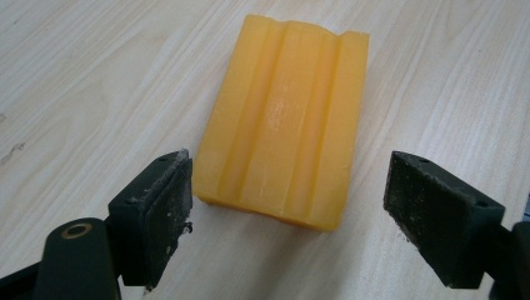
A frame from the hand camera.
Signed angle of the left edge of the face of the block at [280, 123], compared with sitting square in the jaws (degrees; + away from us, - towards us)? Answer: 2
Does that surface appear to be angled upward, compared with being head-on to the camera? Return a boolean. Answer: True
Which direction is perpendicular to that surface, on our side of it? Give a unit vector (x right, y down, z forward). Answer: (-0.03, -0.34, -0.94)
